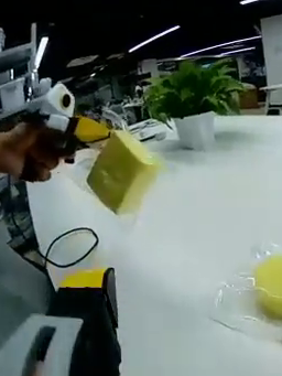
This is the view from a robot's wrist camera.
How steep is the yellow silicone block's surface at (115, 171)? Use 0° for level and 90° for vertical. 58 degrees
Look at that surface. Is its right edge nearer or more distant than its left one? nearer
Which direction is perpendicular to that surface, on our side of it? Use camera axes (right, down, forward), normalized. (-0.58, -0.06, -0.81)
